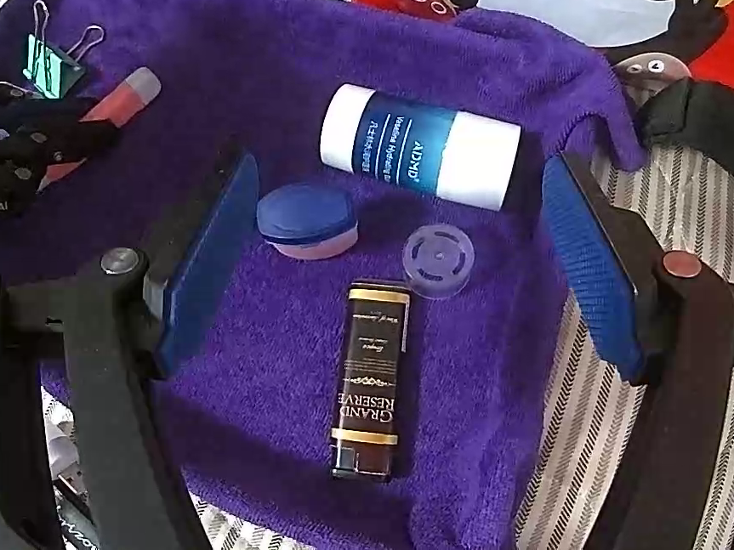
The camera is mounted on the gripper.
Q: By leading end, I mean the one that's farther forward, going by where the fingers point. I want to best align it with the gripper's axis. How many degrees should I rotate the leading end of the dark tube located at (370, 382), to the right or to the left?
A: turn it 8 deg to the left
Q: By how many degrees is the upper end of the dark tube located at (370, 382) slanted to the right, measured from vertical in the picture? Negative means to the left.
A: 8
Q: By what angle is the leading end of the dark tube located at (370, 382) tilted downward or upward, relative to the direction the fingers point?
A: 33 deg upward
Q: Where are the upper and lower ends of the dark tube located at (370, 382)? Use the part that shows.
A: (384, 282) and (355, 479)
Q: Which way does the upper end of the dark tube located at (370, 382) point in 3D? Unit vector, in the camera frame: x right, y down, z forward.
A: x=0.15, y=-0.96, z=0.24
